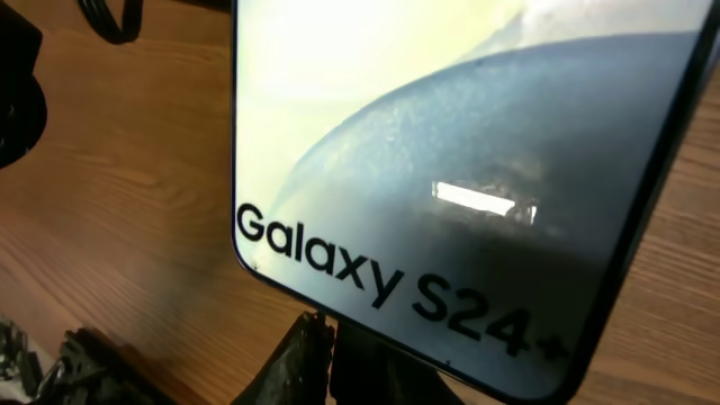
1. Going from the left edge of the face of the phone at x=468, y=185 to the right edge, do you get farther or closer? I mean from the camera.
Closer
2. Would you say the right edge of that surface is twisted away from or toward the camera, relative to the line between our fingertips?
Toward
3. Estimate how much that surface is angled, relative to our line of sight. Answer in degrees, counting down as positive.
10
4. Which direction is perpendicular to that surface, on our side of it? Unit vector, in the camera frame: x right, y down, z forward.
[-0.47, 0.22, -0.85]
